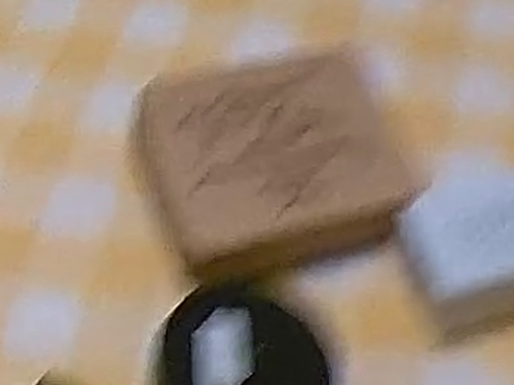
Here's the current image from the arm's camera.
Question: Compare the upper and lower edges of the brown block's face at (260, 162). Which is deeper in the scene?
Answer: The upper edge.

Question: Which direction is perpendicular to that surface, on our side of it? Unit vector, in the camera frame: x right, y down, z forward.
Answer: [0.09, -0.63, -0.77]

